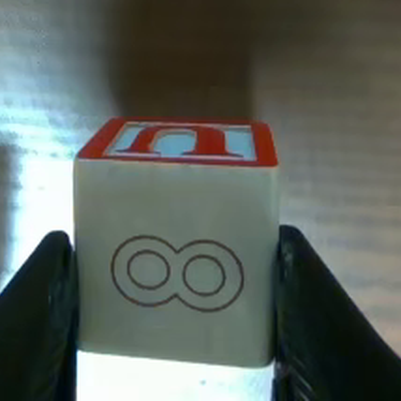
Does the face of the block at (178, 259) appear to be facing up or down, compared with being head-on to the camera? Down
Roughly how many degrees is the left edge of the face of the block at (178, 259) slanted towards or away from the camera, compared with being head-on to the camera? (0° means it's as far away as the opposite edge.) Away by 4°
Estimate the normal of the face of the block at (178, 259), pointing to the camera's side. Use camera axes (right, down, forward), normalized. (-0.04, 0.21, -0.98)
